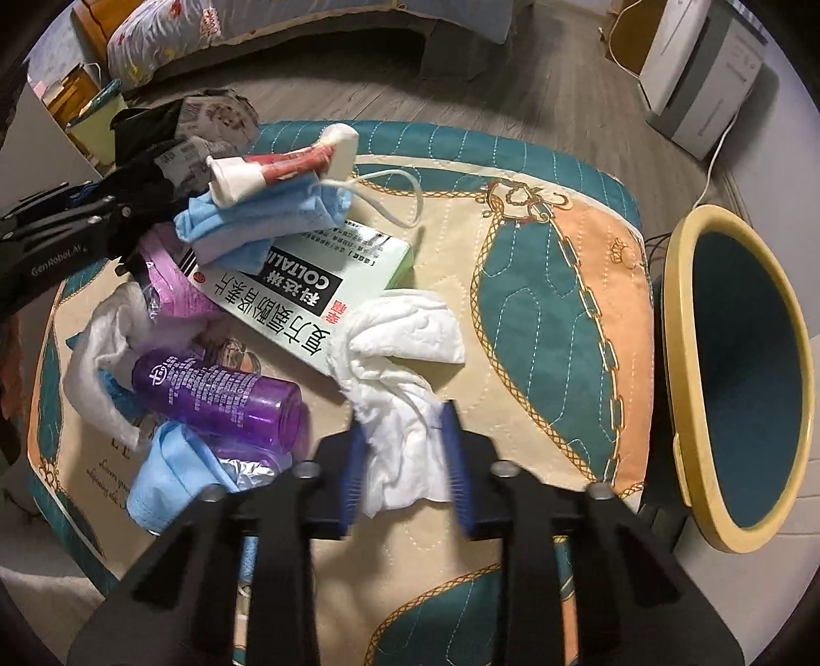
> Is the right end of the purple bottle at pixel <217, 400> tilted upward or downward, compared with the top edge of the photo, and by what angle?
Down by 18°.
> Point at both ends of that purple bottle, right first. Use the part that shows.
<304, 425> and <133, 369>
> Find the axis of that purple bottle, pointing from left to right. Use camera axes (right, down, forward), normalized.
[0.98, 0.19, 0.06]
